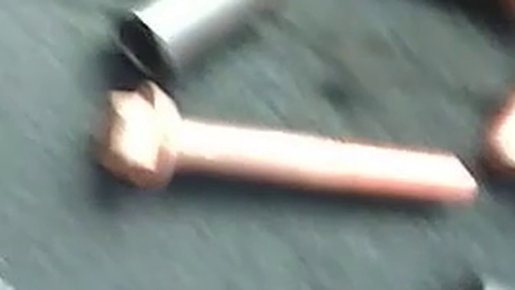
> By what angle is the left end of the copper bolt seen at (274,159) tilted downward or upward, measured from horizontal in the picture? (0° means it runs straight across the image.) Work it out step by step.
Ends: left (101,136); right (476,185)
Result: Up by 7 deg.
